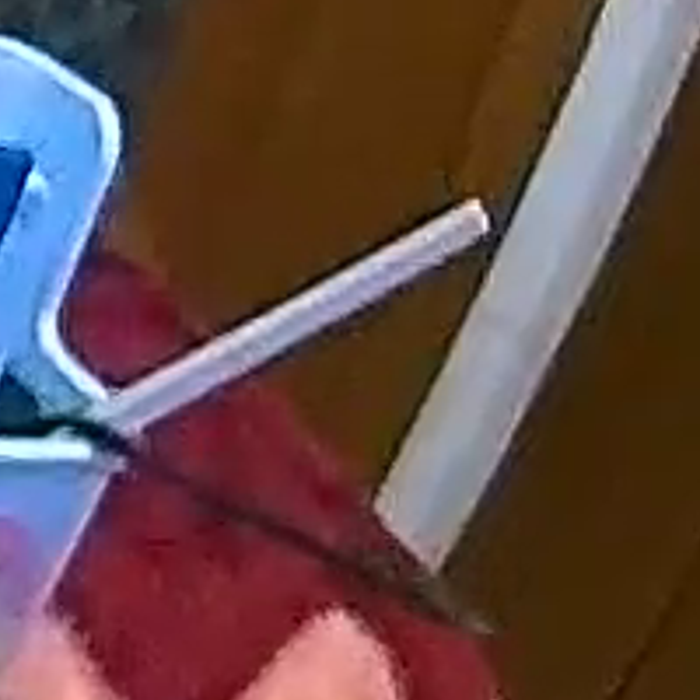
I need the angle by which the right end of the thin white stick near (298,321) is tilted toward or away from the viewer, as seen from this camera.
5 deg away
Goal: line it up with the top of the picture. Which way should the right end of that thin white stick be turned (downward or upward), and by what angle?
Turn it 28 deg down
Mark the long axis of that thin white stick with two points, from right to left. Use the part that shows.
(488,215) and (104,423)
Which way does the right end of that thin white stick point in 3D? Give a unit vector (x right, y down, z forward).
[0.89, -0.44, 0.11]
